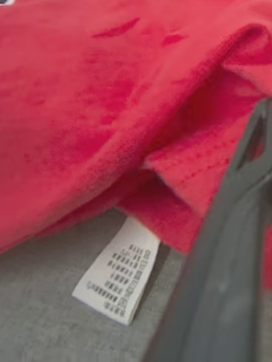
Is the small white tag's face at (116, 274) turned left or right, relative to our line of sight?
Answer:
left
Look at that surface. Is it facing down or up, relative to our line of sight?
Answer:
up
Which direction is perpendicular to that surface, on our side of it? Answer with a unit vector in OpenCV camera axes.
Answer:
(-0.44, -0.58, -0.68)
